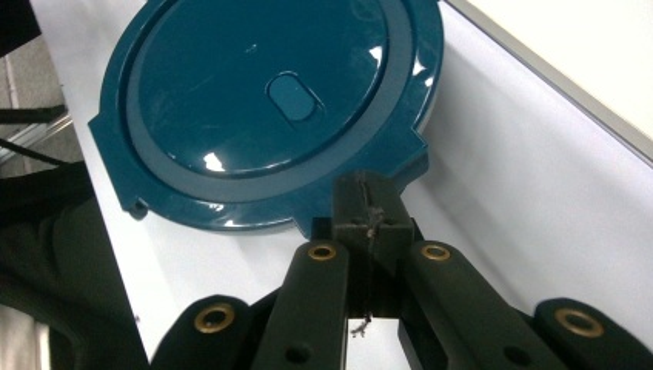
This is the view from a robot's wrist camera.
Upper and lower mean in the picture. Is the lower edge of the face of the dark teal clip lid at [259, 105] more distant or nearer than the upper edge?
Nearer
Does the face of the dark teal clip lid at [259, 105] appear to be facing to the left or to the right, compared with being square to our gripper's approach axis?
Left
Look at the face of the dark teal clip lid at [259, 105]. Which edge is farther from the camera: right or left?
Left
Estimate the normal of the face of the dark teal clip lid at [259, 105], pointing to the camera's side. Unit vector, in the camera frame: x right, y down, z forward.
[-0.17, -0.29, -0.94]
